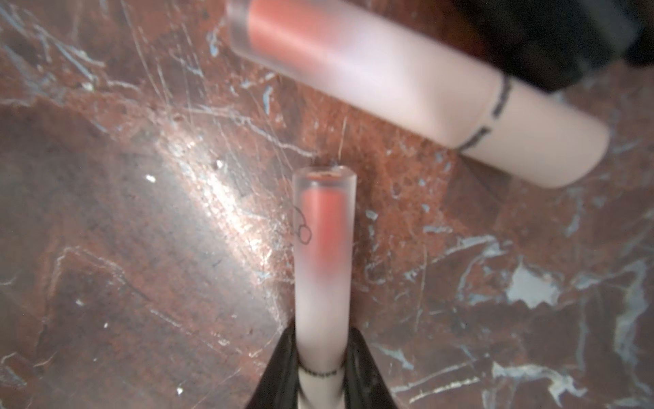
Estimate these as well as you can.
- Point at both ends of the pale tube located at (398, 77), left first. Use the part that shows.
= (227, 6) and (598, 162)
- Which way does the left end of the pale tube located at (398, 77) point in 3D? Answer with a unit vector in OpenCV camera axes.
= [-0.93, -0.36, -0.04]
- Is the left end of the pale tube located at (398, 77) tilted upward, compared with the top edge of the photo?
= yes
